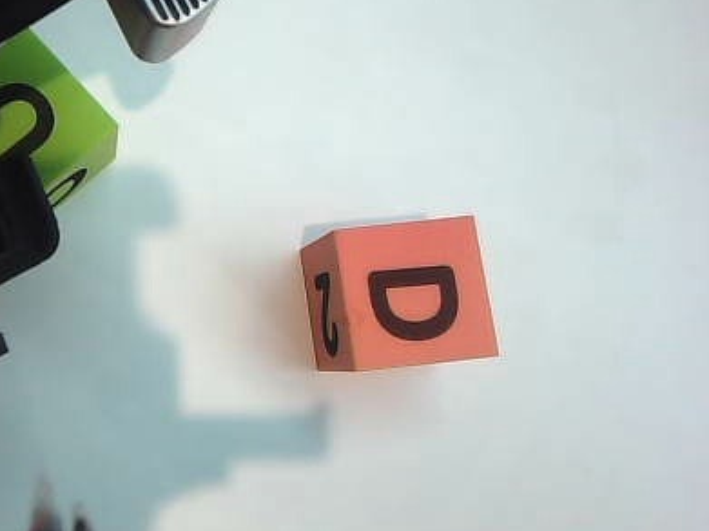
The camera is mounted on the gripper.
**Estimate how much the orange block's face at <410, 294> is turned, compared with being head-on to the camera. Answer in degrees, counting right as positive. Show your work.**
Normal (right, down, forward): (0.28, -0.12, -0.95)
Result: 20

